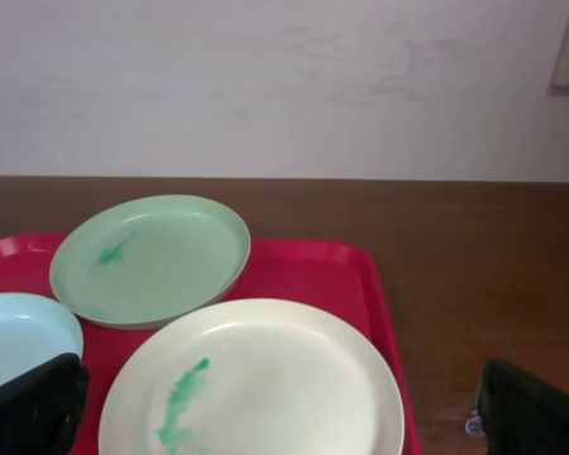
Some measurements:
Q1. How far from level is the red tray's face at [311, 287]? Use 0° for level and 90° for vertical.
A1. 1 degree

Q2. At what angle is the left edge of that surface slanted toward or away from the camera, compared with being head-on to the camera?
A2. 3 degrees toward

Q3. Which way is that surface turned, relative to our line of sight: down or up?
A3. up

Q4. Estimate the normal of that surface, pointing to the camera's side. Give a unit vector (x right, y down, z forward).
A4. (0.00, -0.86, -0.51)

